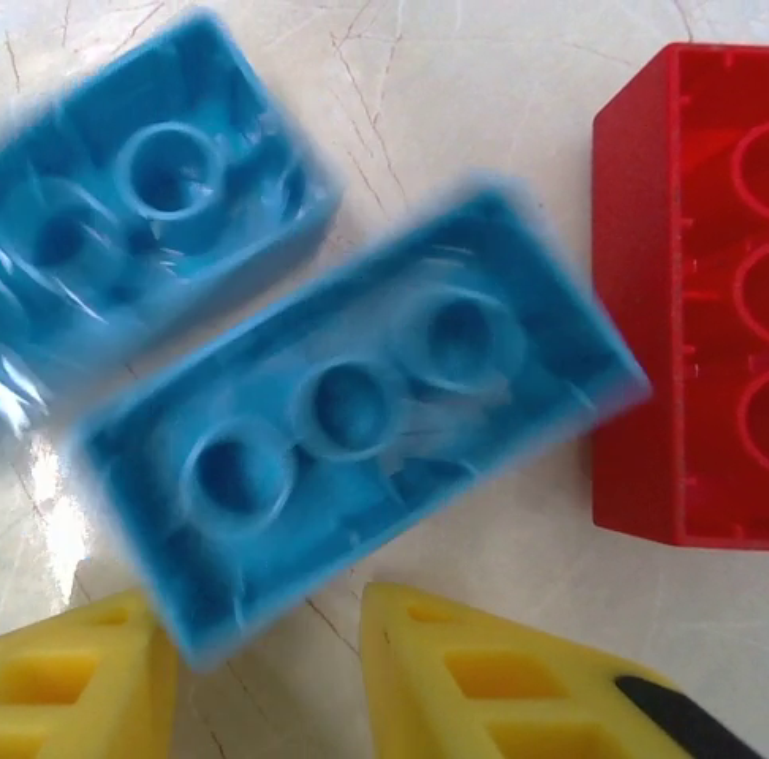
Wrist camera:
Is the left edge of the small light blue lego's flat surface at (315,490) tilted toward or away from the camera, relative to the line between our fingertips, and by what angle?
Away from the camera by 1 degree.

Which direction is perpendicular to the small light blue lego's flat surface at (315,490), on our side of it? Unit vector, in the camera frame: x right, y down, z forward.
(0.16, -0.12, -0.98)

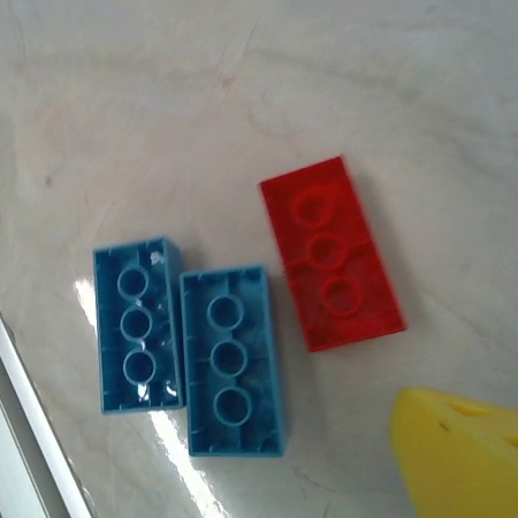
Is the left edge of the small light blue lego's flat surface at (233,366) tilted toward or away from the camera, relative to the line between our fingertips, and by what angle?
Away from the camera by 15 degrees.

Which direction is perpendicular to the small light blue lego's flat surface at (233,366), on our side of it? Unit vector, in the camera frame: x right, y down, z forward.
(-0.09, -0.22, -0.97)

